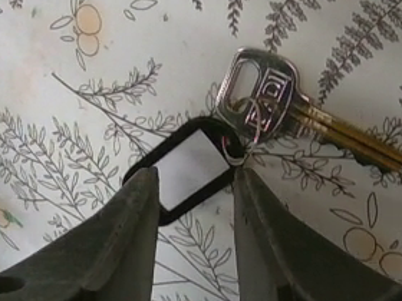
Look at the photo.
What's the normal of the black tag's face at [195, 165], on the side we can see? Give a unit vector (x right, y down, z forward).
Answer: (-0.47, 0.32, -0.82)
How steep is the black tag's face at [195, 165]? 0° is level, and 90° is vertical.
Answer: 2°.
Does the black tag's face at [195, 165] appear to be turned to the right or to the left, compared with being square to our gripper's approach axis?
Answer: To the left.
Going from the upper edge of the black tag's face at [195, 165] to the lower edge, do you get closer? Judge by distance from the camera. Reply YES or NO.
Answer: NO
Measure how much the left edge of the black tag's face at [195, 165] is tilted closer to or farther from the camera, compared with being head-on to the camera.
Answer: Farther from the camera by 31°.
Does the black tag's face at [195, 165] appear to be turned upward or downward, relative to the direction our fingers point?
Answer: Upward.
